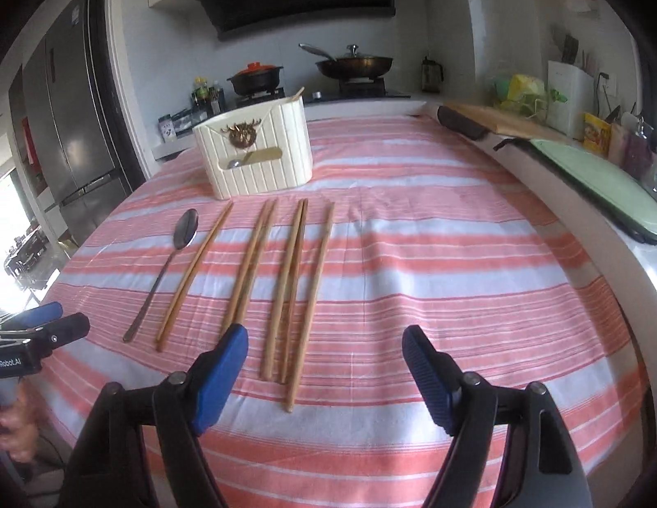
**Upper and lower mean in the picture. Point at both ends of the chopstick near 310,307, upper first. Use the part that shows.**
333,202 and 288,412

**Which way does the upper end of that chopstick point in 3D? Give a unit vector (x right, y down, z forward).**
(0.12, -0.65, 0.75)

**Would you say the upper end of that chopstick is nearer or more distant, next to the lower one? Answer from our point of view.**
more distant

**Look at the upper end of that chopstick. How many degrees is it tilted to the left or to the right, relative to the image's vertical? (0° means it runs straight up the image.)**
12° right

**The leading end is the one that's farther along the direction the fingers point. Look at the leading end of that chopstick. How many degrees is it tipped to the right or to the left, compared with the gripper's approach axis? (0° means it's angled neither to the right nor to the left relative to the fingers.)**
9° right

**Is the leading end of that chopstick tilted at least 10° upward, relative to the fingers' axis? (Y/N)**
Y

